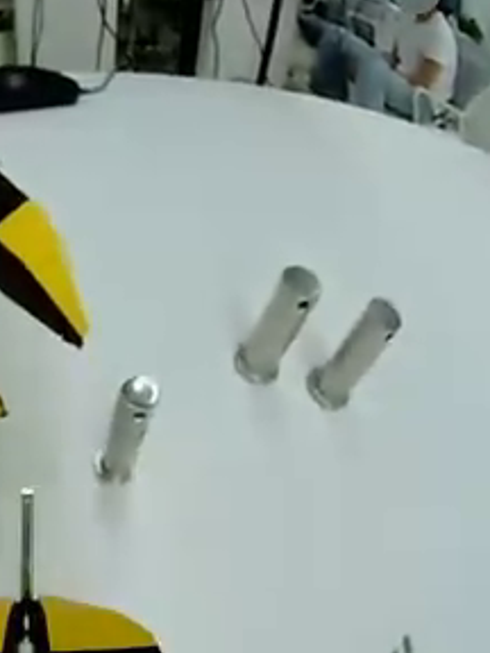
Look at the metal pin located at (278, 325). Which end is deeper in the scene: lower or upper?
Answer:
lower
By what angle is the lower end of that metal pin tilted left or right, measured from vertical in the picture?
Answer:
left by 29 deg
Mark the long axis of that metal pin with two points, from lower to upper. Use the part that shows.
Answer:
(247, 379) and (307, 270)
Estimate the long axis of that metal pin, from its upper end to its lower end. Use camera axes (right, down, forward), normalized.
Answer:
x=-0.33, y=0.64, z=0.70
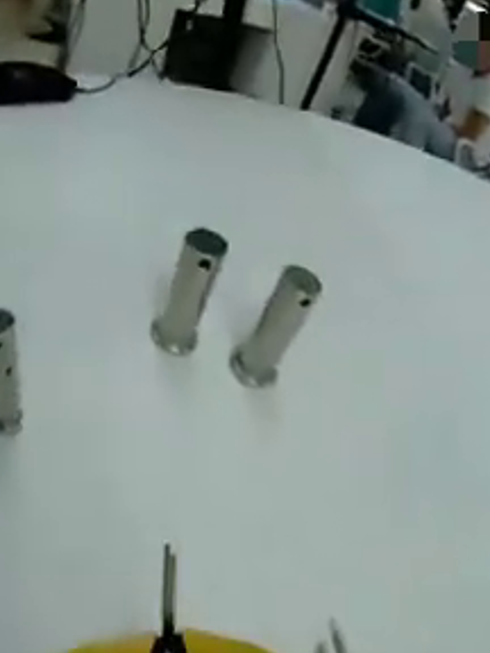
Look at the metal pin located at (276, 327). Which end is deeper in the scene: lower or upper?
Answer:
lower
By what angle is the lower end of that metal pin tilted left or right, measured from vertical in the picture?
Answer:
left by 30 deg
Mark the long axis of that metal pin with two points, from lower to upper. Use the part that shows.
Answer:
(243, 384) and (308, 270)
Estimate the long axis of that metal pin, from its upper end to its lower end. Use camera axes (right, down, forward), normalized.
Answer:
x=-0.34, y=0.67, z=0.66
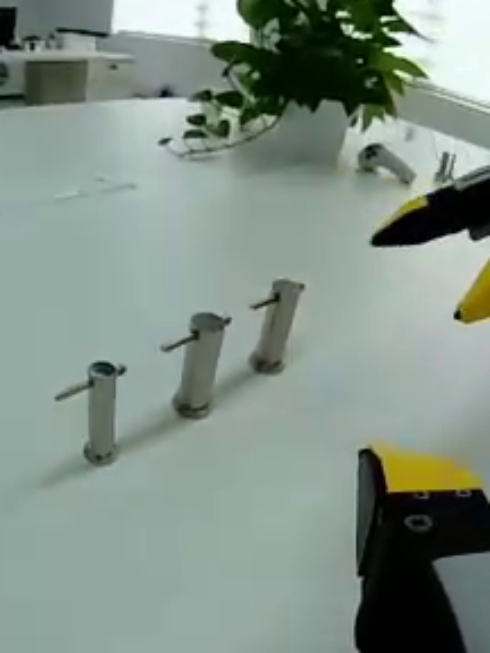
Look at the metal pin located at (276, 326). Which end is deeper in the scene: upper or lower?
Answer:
lower
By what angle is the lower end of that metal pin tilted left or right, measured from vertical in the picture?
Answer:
left by 14 deg
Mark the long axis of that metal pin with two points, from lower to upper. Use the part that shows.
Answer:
(264, 373) and (287, 279)
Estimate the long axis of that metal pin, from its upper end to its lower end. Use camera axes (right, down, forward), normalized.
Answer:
x=-0.18, y=0.85, z=0.50
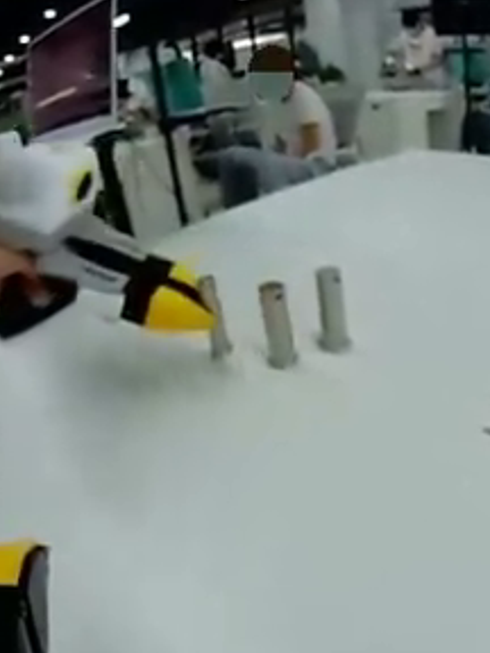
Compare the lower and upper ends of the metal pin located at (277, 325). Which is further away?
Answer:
lower
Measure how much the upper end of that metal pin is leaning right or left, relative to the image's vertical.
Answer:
left by 10 deg
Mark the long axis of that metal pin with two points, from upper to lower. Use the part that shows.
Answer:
(269, 281) and (285, 368)
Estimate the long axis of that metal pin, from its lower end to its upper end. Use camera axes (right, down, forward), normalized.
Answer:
x=-0.19, y=-0.86, z=-0.47
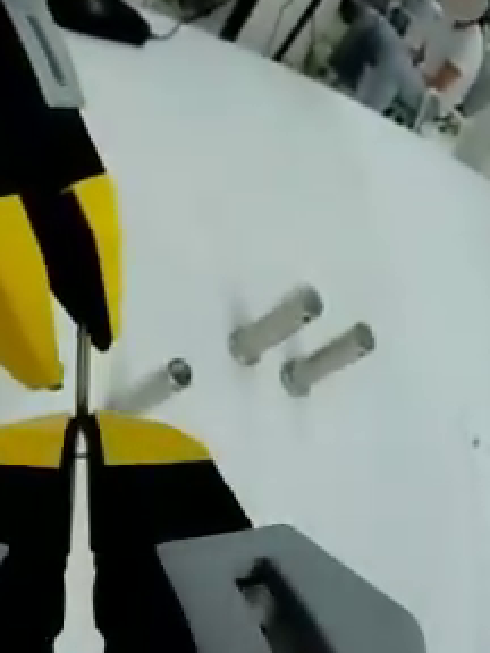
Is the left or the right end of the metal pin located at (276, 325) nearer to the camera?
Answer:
right
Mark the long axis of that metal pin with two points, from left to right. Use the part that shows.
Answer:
(232, 354) and (319, 294)
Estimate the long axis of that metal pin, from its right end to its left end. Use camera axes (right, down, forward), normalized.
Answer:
x=-0.59, y=0.41, z=0.70
